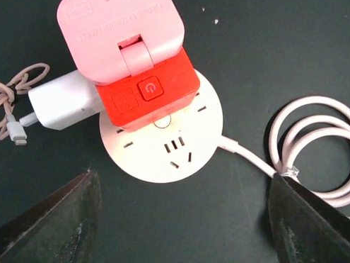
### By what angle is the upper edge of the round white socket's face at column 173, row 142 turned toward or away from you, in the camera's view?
Toward by 3 deg.

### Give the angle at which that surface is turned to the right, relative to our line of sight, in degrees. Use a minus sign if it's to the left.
4

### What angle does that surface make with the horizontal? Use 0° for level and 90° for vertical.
2 deg.

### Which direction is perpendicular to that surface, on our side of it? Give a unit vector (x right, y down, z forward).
[0.07, 0.01, -1.00]

